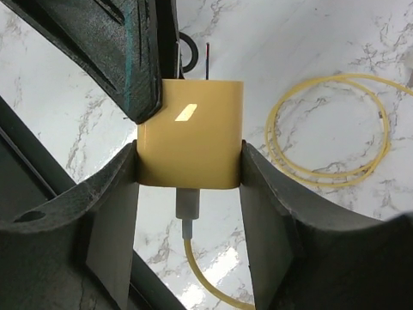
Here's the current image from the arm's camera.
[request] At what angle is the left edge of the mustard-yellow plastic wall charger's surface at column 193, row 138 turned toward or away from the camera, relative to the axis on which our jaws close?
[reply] 0 degrees
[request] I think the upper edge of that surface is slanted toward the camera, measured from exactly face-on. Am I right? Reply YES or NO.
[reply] YES
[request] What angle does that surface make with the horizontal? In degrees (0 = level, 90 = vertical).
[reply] 17 degrees
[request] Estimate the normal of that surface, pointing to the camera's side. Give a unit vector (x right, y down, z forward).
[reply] x=0.03, y=0.24, z=-0.97
